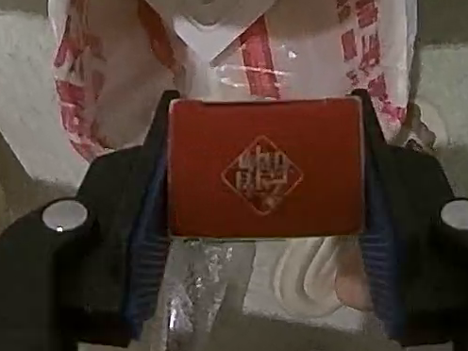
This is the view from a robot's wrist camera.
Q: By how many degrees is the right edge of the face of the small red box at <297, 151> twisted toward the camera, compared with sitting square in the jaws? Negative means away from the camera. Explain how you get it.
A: Normal (right, down, forward): x=0.00, y=-0.09, z=-1.00
Line between the fingertips: x=1.00, y=0.01, z=-0.04
Result: -2
